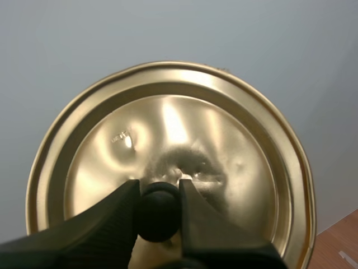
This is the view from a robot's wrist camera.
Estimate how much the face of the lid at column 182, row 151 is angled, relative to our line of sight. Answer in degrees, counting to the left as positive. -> 5
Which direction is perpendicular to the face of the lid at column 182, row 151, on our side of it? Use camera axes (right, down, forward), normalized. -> (-0.10, -0.05, -0.99)
